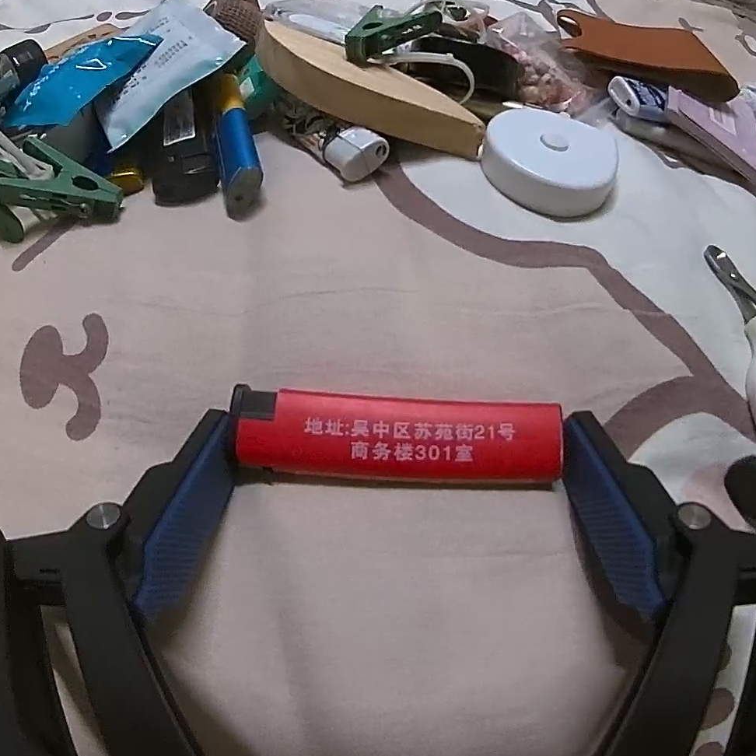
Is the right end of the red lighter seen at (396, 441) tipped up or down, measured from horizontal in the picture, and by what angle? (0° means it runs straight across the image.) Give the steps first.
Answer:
Ends: right (564, 447); left (228, 422)
Result: down by 4 degrees
